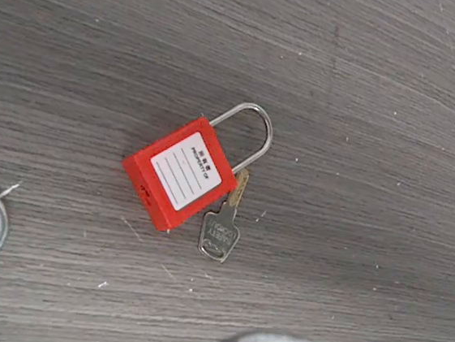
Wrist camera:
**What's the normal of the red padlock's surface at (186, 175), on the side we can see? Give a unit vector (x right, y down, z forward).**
x=0.48, y=-0.12, z=-0.87

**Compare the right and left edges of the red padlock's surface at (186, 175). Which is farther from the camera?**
right

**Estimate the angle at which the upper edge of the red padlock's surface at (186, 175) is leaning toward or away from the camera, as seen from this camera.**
8 degrees away

